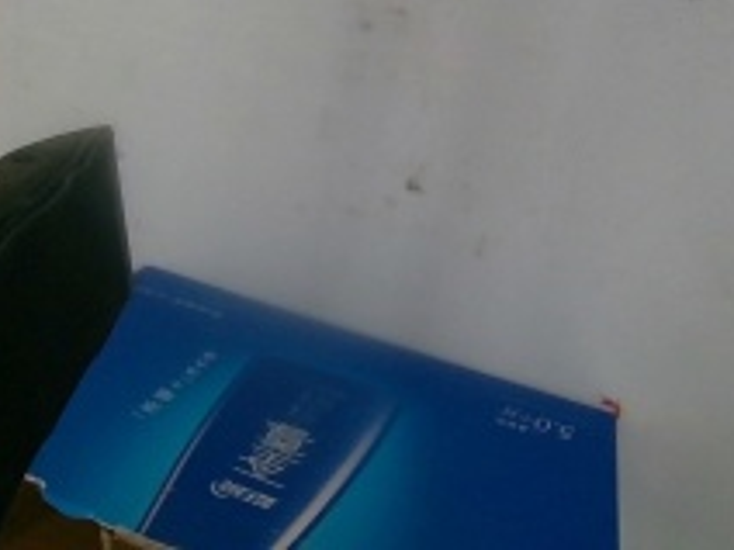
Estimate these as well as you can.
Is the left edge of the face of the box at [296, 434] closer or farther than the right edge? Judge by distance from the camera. Closer
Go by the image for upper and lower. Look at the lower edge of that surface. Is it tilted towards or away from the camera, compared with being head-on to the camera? Towards
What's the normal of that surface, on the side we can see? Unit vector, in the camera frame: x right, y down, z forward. [0.19, -0.90, -0.40]
